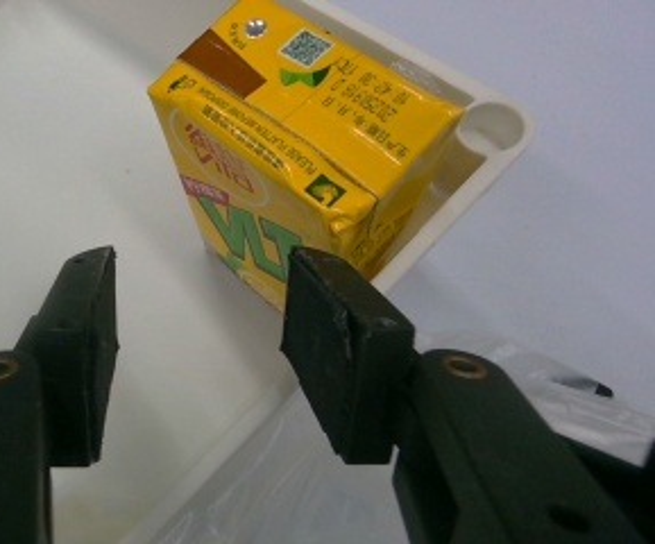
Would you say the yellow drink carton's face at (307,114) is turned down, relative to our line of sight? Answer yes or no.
No
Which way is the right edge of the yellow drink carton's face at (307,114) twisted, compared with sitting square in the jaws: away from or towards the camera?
Towards the camera
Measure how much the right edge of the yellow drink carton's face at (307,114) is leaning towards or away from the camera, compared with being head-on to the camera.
0 degrees
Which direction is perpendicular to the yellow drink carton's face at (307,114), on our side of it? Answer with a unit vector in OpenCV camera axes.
(0.06, -0.31, -0.95)
